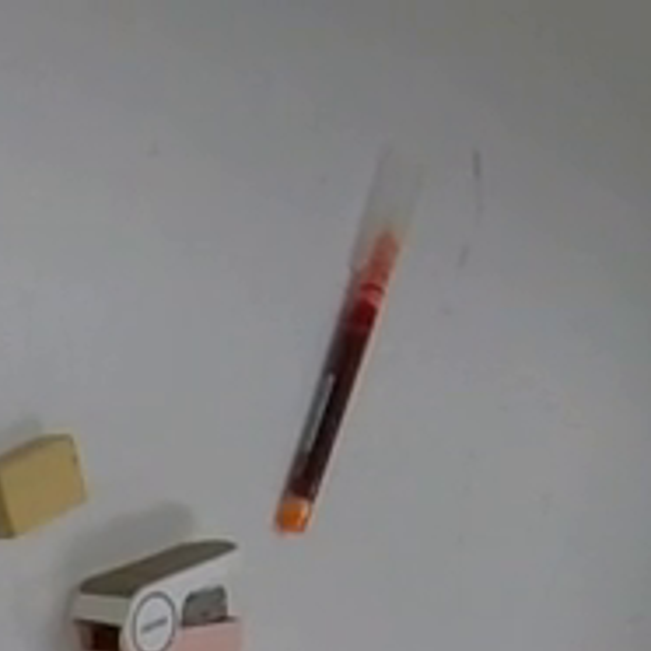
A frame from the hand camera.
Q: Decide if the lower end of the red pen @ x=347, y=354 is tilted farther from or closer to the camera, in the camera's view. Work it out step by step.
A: Ends: lower x=291, y=534; upper x=410, y=155
Axis, upper to lower (right, down, forward): (-0.23, 0.86, -0.46)
Result: closer to the camera
